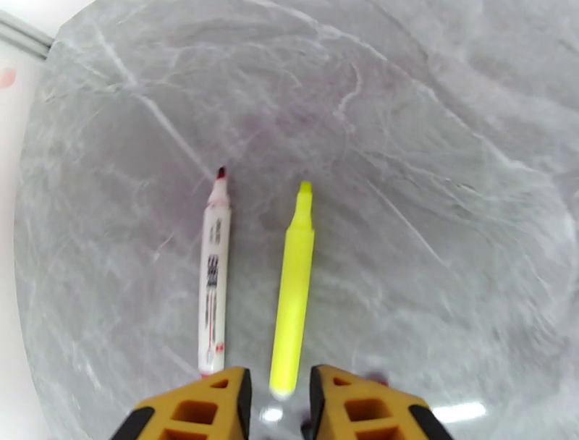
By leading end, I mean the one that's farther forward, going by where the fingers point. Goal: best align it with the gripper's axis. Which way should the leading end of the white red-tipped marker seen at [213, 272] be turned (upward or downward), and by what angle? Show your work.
Ends: upper [221, 167]; lower [212, 375]
Axis, lower to upper (right, down, forward): x=0.06, y=-1.00, z=0.07
Fingers: x=-0.02, y=-0.43, z=0.90
Result: Turn it 60° down.
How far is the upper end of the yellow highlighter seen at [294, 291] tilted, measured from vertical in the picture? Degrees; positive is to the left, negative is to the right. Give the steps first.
Ends: upper [306, 181]; lower [281, 399]
Result: -7
